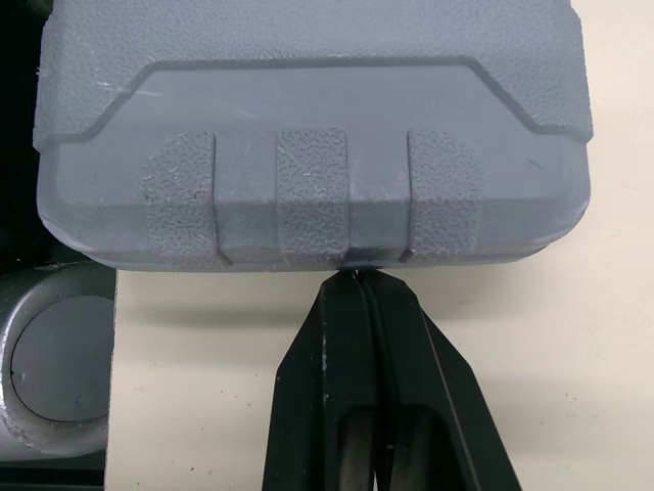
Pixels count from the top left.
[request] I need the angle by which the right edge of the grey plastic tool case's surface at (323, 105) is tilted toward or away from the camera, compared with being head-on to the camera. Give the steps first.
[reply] Normal (right, down, forward): x=0.00, y=-0.10, z=-1.00
Result: 0°
